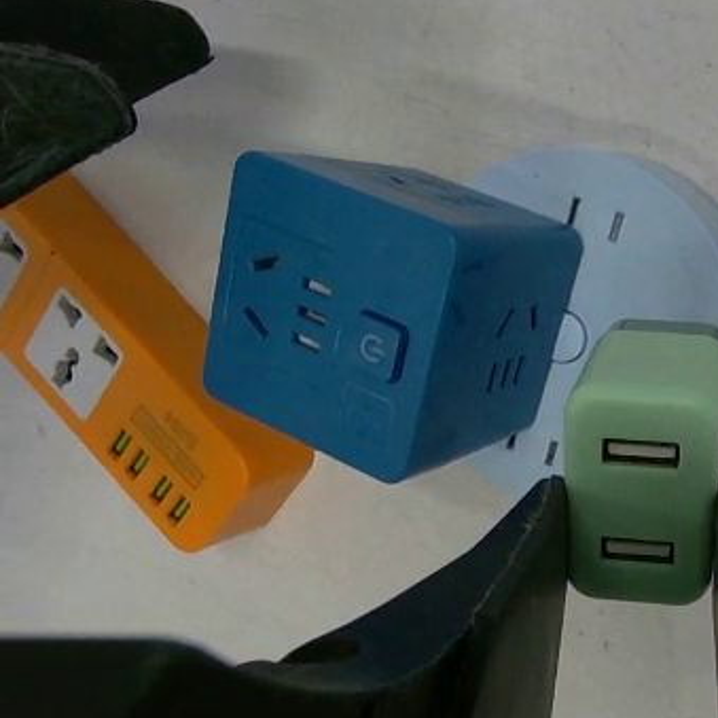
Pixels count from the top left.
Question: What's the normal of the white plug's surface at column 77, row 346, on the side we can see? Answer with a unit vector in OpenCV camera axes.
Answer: (-0.61, 0.14, -0.78)

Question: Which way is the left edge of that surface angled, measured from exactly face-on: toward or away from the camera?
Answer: away from the camera

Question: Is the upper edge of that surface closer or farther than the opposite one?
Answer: closer

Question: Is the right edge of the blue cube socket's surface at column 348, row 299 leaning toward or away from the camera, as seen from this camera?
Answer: toward the camera

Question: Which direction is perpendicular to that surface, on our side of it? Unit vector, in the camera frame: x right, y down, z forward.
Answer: (-0.63, 0.13, -0.76)

